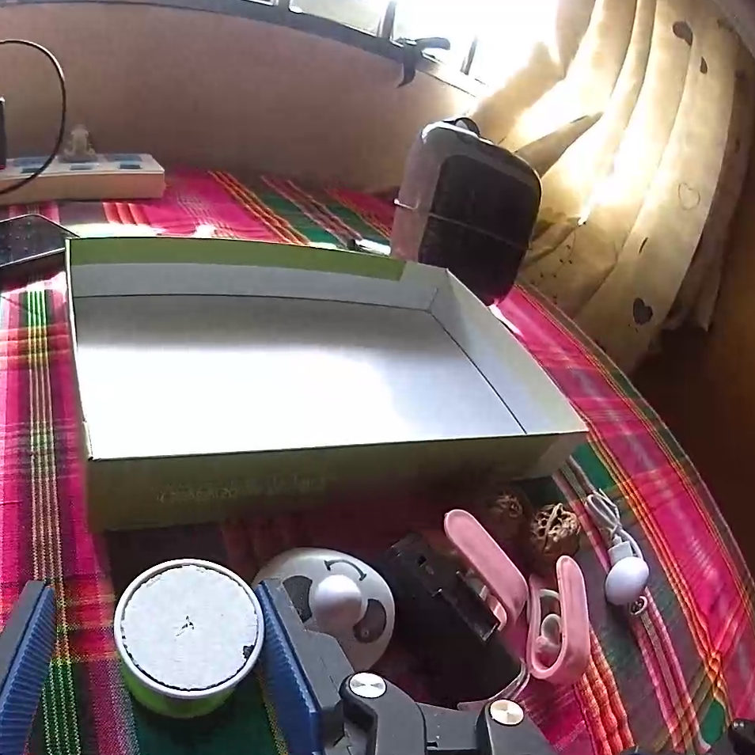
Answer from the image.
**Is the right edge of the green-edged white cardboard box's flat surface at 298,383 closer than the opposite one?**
No.

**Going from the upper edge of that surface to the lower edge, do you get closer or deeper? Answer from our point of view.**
Closer.

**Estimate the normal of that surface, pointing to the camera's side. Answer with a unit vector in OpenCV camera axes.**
x=0.40, y=-0.75, z=-0.53

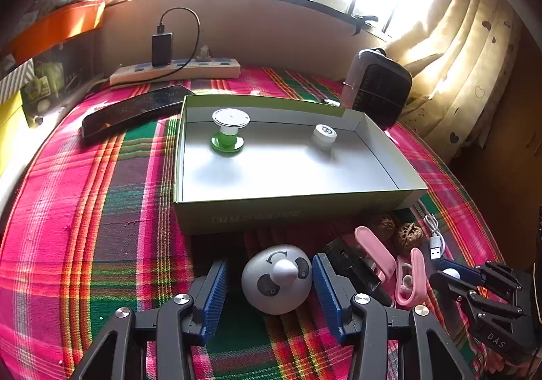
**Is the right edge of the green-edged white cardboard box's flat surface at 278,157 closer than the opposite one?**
No.

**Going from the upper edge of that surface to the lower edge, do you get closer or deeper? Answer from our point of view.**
Closer.

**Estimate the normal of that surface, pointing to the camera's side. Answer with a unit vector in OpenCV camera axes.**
x=0.22, y=-0.65, z=-0.73

